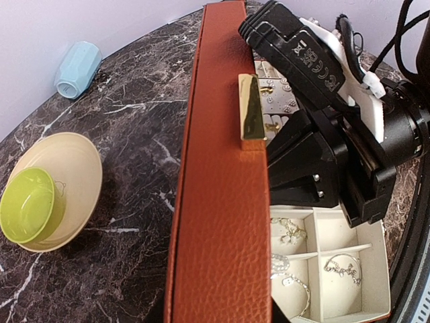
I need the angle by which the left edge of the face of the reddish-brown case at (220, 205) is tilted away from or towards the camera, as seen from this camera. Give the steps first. Normal (right, down, forward): x=-0.10, y=-0.49, z=-0.87
Result: 5 deg away
